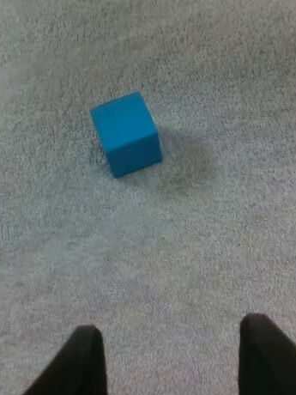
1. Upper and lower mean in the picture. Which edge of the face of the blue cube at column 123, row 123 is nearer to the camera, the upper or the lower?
the lower edge
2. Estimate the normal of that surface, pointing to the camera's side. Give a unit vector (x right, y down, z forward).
(-0.12, -0.43, -0.89)
